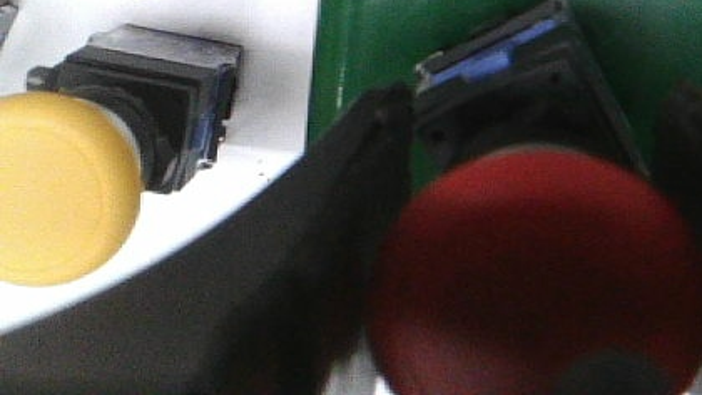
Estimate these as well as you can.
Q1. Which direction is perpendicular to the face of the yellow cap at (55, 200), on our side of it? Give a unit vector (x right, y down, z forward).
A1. (-0.12, 0.38, -0.92)

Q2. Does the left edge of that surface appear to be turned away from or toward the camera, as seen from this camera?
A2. Away.

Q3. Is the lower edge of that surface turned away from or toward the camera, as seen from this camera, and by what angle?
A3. Away by 23 degrees.

